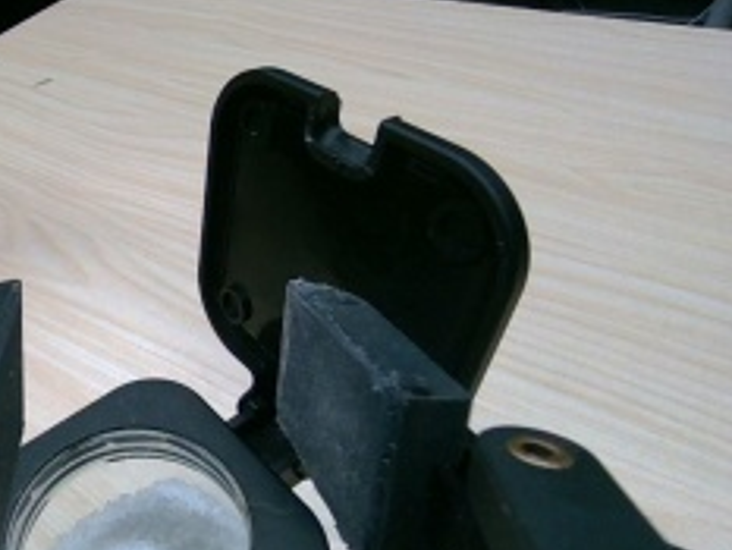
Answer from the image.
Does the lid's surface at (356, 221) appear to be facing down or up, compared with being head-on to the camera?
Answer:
down
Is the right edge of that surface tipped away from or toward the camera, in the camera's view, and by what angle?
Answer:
toward by 47°
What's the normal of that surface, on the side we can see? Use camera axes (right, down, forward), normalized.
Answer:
[-0.69, 0.34, -0.64]
